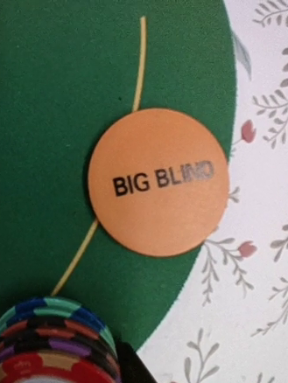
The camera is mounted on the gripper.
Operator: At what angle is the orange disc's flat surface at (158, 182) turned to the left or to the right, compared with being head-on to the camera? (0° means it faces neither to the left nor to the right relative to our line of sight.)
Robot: Right by 13 degrees
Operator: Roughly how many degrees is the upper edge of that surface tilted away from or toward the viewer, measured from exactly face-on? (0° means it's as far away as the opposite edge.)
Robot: Away by 6 degrees
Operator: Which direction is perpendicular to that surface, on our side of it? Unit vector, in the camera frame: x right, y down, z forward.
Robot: (0.18, -0.06, -0.98)
